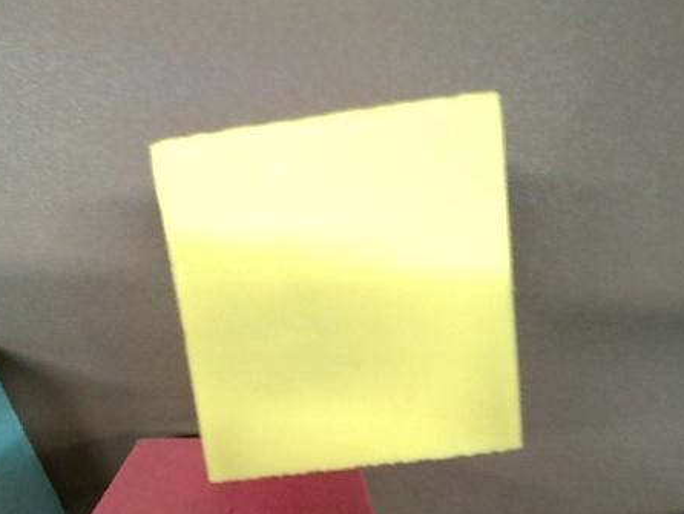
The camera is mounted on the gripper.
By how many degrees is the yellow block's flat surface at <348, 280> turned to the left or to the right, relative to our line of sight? 4° to the right.
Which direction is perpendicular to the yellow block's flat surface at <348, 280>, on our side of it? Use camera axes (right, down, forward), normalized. (0.06, 0.04, -1.00)
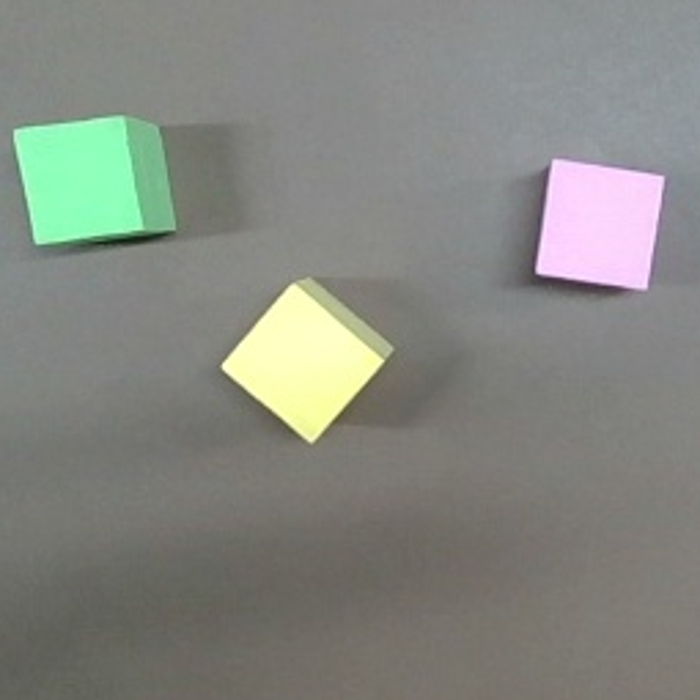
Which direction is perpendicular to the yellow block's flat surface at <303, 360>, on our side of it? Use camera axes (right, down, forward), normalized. (-0.21, 0.11, -0.97)
